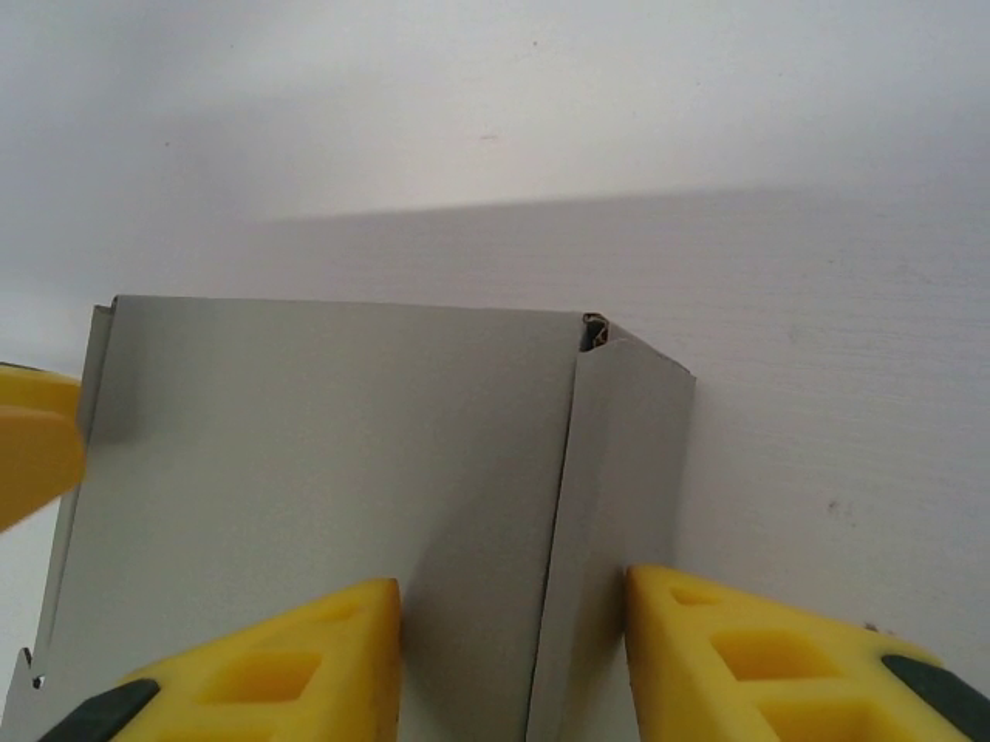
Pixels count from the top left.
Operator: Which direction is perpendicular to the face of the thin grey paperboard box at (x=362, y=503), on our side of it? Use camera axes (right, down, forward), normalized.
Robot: (-0.53, -0.17, -0.83)
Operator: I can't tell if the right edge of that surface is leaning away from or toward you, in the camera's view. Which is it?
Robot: Toward.
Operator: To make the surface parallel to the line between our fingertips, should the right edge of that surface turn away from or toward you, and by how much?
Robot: Turn it 31° away from me.
